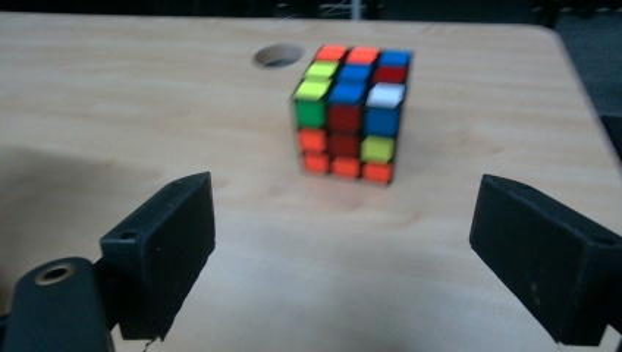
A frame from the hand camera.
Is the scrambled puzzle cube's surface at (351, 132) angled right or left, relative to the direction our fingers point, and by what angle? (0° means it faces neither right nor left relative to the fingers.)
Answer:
19° left
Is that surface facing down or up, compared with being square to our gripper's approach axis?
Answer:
down
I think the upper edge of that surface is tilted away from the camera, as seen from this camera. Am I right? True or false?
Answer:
false
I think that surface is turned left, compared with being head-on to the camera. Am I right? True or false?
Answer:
true
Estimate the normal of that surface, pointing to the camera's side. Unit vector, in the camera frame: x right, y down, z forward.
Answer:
[-0.30, 0.66, -0.69]
